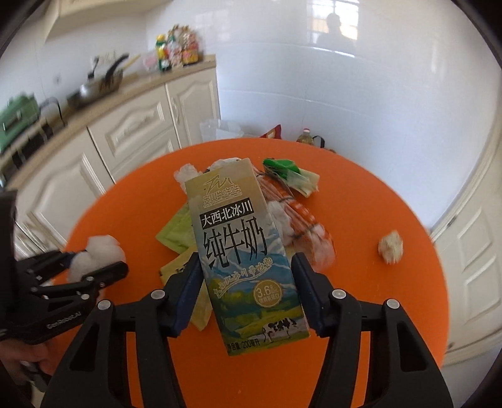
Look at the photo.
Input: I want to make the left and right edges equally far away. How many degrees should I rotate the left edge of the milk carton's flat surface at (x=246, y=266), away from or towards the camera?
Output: turn it 7 deg towards the camera
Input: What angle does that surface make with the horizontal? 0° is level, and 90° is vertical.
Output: 23 deg
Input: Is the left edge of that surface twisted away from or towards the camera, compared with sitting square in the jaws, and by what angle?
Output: 7 deg away from the camera
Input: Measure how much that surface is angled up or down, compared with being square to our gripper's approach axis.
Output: 34 deg up
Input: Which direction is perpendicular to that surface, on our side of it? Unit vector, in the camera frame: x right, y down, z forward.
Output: [-0.10, -0.34, -0.93]
